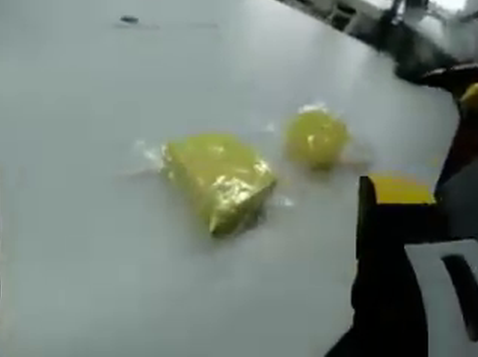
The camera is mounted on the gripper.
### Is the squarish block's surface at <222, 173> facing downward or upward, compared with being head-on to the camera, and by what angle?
Up by 45°.

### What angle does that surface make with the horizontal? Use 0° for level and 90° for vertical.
1°.

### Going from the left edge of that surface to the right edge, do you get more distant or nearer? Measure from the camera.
More distant.

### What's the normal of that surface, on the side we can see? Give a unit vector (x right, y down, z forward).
(0.32, -0.66, -0.67)

